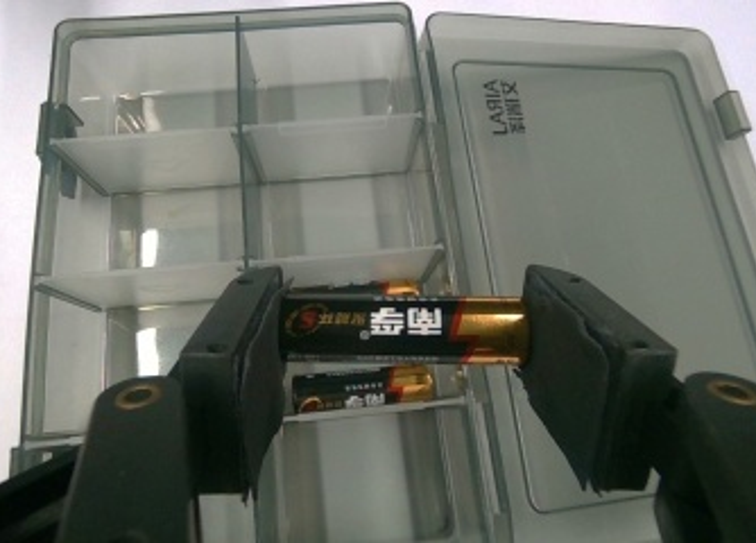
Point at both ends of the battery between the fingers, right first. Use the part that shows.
(526, 334) and (280, 325)
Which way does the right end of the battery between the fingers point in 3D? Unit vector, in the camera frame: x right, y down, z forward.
(1.00, 0.04, 0.03)
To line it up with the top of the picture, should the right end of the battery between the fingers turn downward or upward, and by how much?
turn it up by 2°
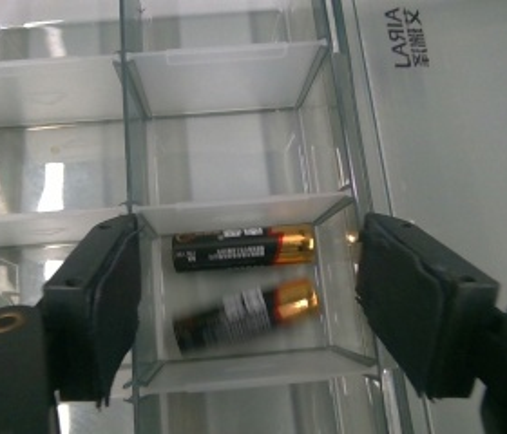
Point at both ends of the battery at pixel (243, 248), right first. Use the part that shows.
(314, 242) and (173, 254)
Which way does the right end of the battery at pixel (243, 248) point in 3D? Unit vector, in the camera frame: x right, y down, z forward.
(0.99, -0.08, 0.11)
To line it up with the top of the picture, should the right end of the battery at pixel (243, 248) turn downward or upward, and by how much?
turn it down by 5°
